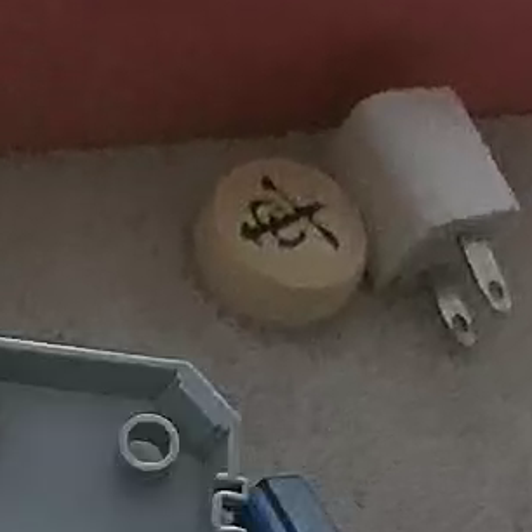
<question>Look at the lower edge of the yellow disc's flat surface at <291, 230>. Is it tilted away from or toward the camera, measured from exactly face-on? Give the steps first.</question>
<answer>Normal (right, down, forward): [0.32, -0.55, -0.77]
Result: toward</answer>
